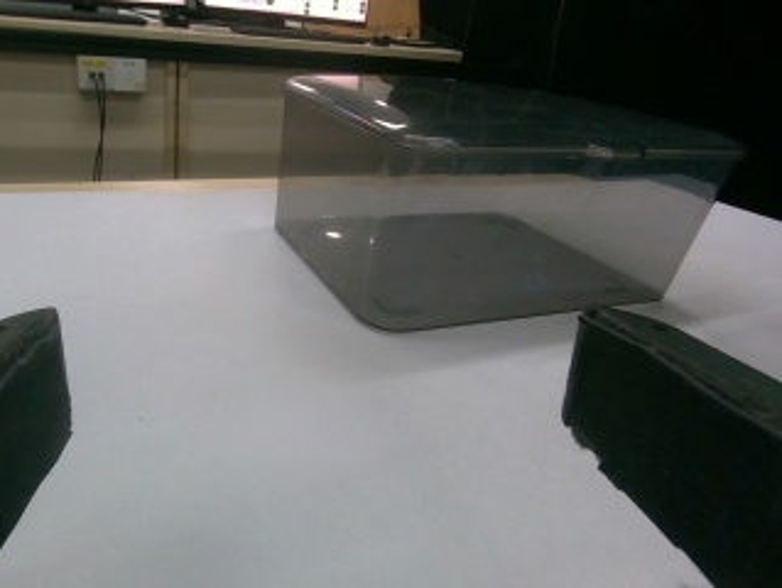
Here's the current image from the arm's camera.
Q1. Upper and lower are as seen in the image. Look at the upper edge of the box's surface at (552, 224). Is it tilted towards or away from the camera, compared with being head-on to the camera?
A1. towards

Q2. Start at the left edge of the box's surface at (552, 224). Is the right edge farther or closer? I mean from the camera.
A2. farther

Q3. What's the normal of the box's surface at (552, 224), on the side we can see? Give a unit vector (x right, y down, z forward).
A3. x=0.49, y=0.49, z=-0.72

